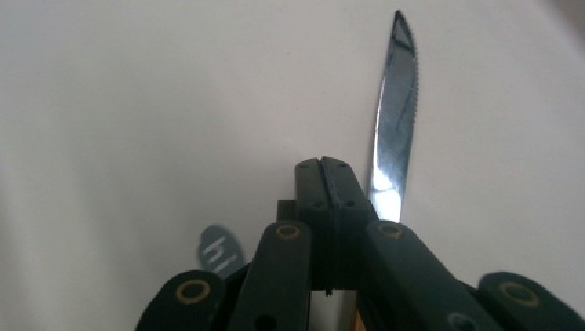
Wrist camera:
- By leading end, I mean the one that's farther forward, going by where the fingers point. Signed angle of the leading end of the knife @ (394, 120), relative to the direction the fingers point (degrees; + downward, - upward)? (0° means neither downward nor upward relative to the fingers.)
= -64
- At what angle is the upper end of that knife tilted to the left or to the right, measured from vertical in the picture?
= Right by 6°.
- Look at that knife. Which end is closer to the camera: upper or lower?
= Lower.
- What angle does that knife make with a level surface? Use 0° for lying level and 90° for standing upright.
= 0°.
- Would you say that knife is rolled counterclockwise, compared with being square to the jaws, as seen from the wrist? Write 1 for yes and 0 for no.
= 0
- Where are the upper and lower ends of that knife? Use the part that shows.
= (405, 11) and (383, 219)
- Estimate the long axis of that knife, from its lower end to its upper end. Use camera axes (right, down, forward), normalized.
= x=0.15, y=-0.98, z=0.15
